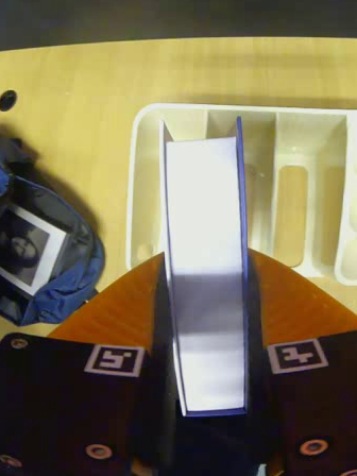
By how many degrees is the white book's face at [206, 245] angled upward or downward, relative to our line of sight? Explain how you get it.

Normal (right, down, forward): [-0.12, 0.09, -0.99]
Result: 7 degrees down

